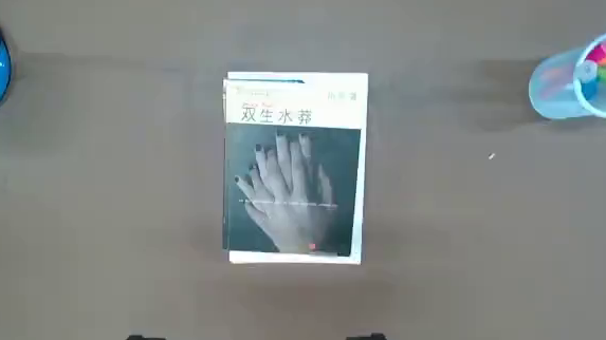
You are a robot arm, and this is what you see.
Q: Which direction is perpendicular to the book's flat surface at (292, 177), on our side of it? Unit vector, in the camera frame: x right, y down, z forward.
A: [-0.02, 0.07, -1.00]
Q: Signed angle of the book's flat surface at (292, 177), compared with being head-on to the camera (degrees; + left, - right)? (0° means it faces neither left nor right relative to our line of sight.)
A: 3
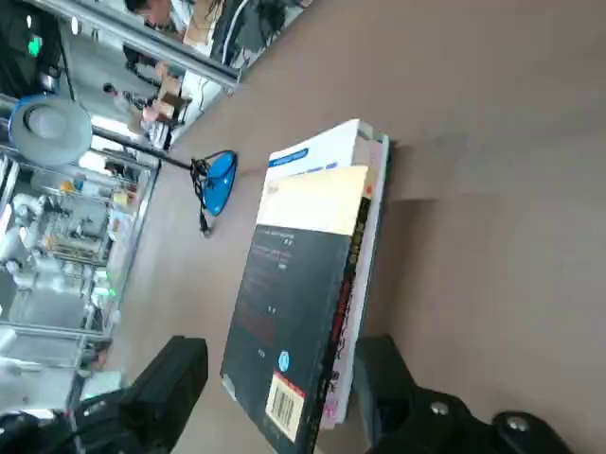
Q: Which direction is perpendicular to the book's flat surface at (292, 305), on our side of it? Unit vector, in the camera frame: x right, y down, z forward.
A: [-0.83, -0.24, -0.50]
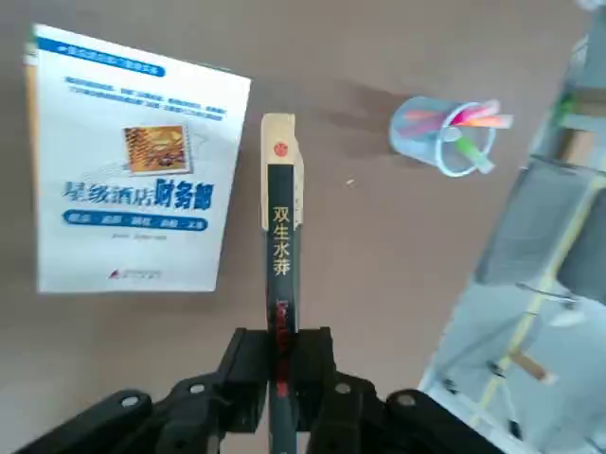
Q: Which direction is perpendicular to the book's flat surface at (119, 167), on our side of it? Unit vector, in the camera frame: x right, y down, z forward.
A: [0.40, 0.42, -0.81]
